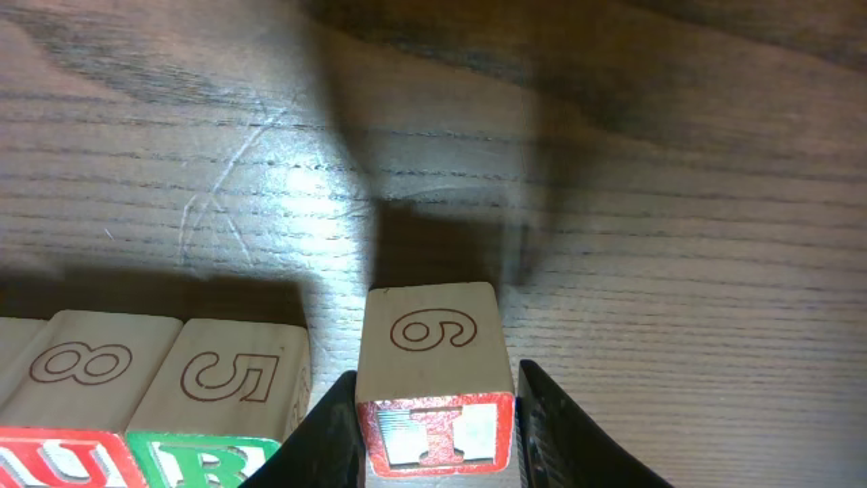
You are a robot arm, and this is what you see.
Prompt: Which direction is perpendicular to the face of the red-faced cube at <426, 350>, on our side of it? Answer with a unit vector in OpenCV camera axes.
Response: (-0.05, -0.76, -0.64)

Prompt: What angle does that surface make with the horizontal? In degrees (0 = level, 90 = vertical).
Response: 86 degrees

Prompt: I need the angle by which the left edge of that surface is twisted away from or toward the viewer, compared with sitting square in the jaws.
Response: away from the viewer by 3 degrees

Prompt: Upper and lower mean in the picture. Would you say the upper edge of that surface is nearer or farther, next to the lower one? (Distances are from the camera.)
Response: farther

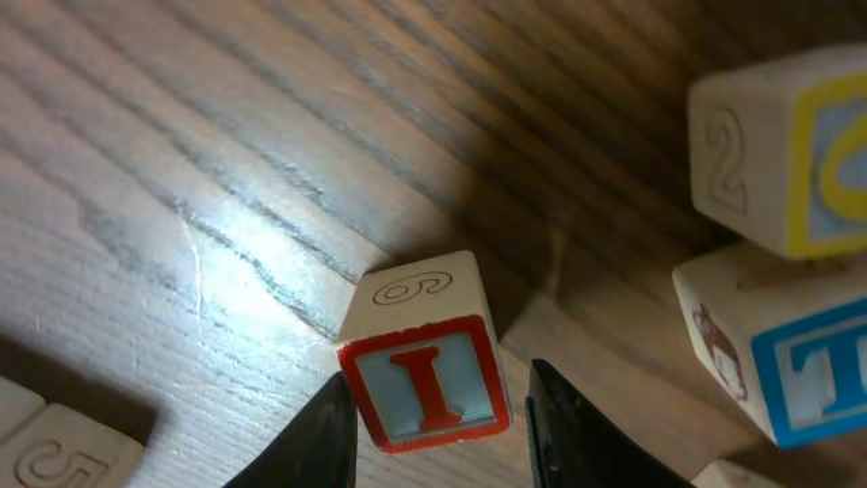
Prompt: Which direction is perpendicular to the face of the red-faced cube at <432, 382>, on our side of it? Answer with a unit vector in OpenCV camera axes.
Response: (0.02, 0.34, -0.94)

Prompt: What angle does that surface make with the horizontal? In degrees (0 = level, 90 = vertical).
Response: 3 degrees

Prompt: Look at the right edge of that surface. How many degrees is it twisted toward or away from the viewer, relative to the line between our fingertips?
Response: away from the viewer by 1 degree

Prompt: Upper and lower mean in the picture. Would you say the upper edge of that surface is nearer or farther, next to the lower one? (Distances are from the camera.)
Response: nearer

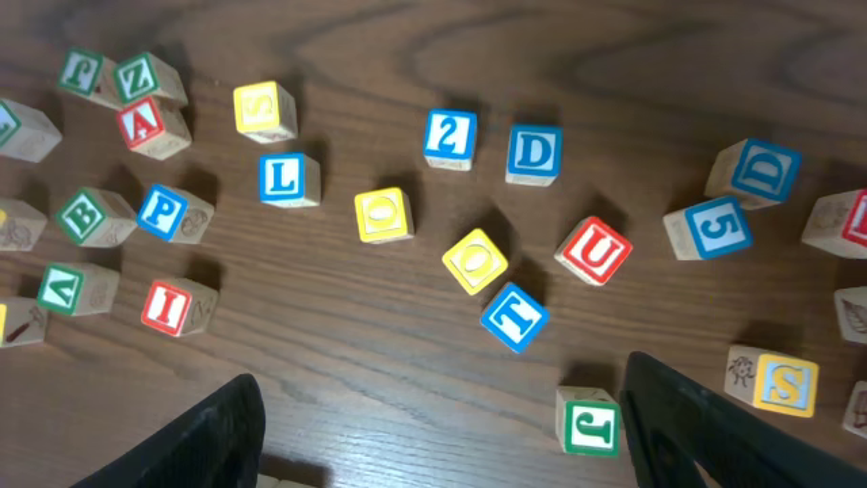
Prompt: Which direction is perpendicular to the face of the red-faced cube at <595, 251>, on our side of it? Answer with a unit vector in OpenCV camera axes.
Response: (-0.12, -0.06, -0.99)

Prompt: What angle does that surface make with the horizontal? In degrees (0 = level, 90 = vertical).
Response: 0 degrees

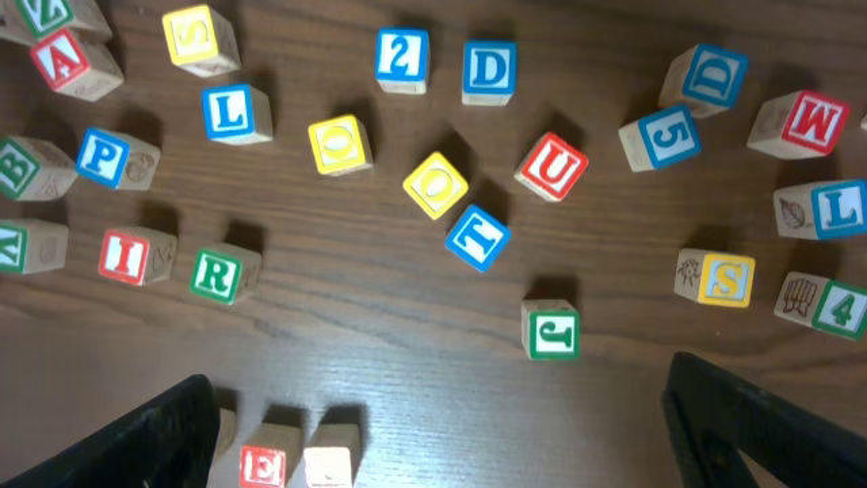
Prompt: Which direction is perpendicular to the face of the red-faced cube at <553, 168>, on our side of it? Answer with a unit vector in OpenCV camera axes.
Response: (-0.05, 0.10, -0.99)

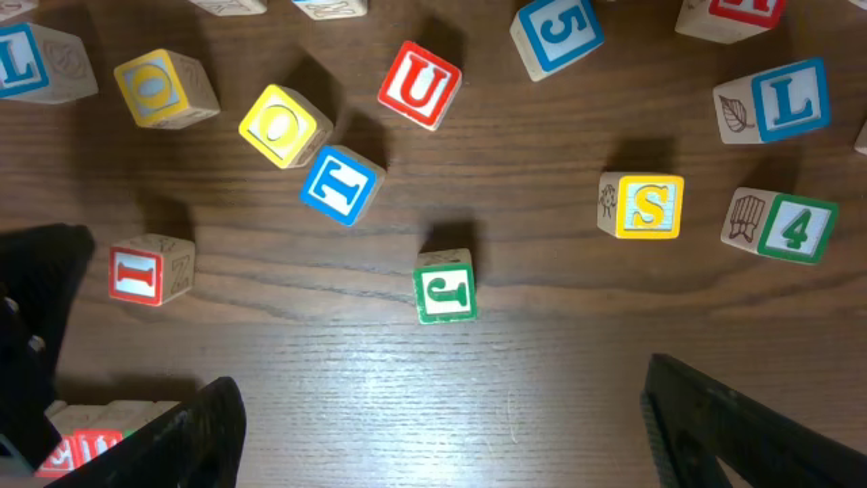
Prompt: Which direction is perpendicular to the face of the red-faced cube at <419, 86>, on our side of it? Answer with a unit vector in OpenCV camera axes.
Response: (-0.06, 0.21, -0.98)

